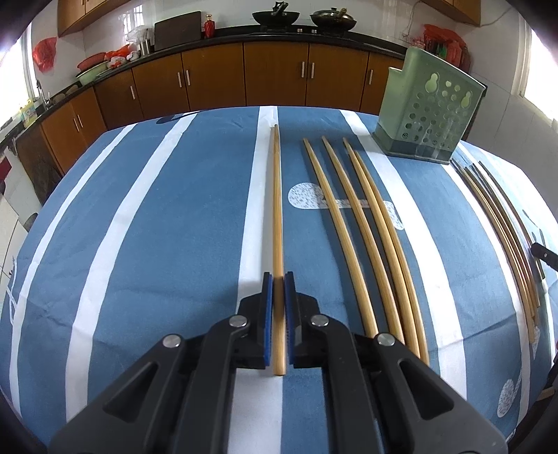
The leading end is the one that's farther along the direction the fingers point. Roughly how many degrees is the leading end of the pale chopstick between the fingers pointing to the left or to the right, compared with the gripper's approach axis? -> 1° left
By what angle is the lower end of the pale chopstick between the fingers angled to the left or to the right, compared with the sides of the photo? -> 1° right
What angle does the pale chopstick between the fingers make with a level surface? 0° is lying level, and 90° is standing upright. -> 2°
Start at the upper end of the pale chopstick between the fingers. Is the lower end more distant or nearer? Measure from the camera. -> nearer
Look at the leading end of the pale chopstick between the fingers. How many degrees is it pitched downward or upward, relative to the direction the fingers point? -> 35° up
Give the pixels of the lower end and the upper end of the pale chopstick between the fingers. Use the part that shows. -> (x=280, y=375) and (x=276, y=124)
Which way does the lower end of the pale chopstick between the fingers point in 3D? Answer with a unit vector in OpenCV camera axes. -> [0.02, 0.76, -0.65]
